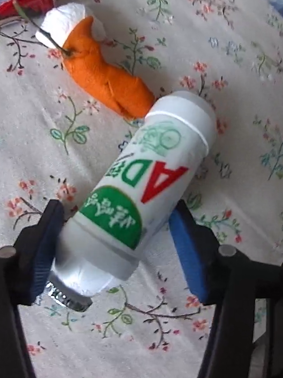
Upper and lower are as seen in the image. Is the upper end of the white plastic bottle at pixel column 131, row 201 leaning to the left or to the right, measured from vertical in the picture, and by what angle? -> 34° right.
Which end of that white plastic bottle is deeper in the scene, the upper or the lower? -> Upper.
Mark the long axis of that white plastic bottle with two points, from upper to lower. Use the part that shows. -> column 197, row 95 and column 57, row 302
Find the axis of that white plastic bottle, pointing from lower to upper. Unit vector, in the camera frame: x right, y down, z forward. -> (0.53, -0.81, 0.23)
